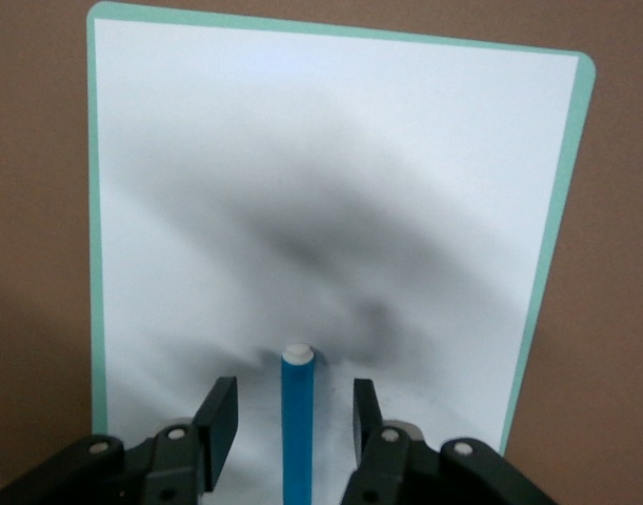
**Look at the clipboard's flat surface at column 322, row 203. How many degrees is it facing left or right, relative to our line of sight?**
Left by 3 degrees

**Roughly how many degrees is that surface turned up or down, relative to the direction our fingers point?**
Down by 5 degrees

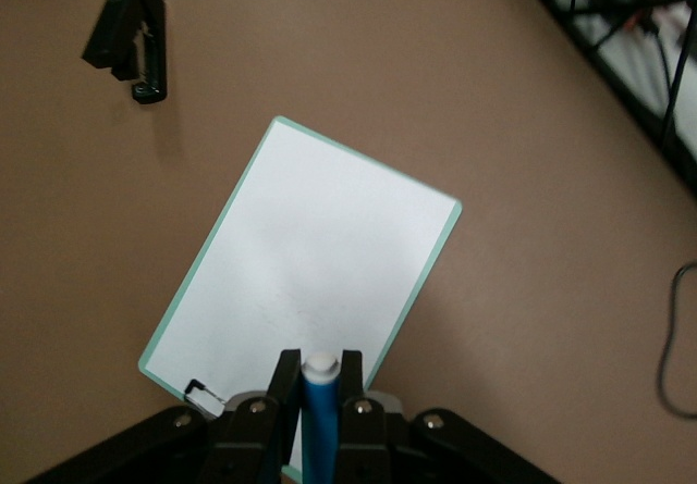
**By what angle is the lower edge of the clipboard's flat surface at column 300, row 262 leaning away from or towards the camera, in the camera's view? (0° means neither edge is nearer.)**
Towards the camera by 4 degrees

